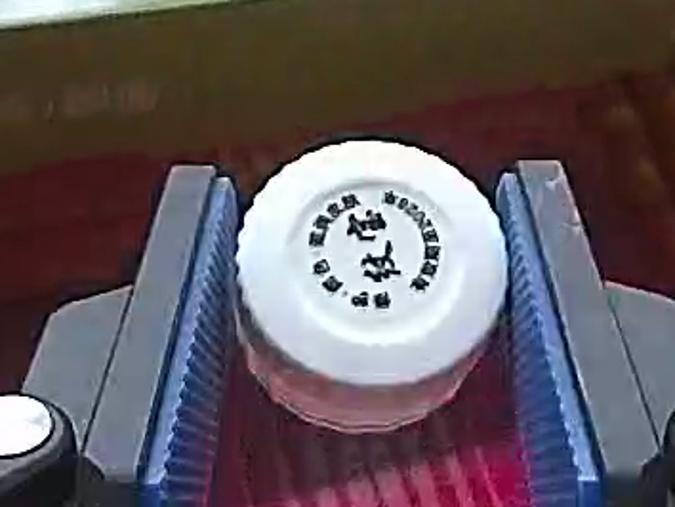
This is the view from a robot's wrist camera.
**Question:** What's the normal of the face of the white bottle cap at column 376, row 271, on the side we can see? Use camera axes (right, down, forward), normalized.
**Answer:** (0.03, -0.32, -0.95)

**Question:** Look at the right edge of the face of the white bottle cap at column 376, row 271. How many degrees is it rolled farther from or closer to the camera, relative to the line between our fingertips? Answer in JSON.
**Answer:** {"direction": "farther", "degrees": 2}

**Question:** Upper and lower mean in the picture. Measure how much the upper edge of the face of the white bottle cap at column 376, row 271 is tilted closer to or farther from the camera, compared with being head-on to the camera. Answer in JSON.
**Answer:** {"direction": "farther", "degrees": 18}

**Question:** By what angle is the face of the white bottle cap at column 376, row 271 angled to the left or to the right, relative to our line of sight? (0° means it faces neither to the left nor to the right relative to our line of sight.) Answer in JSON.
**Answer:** {"direction": "right", "degrees": 4}

